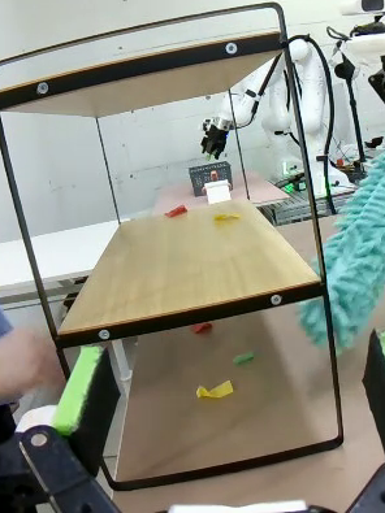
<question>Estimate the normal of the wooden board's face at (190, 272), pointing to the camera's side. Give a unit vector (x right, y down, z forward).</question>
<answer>(-0.19, -0.94, -0.28)</answer>
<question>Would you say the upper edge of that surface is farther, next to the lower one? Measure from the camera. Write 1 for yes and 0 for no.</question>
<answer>1</answer>
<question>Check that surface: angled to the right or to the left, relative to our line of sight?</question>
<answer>left</answer>
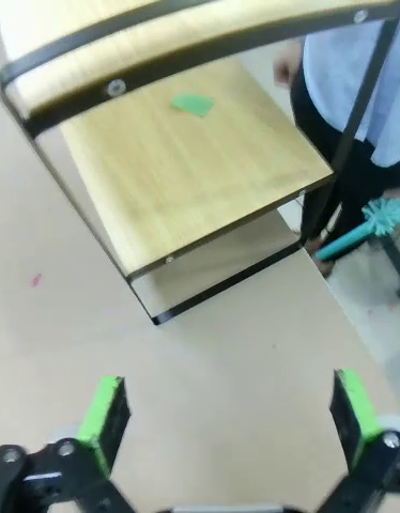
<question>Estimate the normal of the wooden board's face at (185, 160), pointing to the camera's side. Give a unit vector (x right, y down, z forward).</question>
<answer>(-0.04, -0.38, -0.92)</answer>
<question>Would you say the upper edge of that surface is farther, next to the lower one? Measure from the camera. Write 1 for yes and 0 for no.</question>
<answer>1</answer>
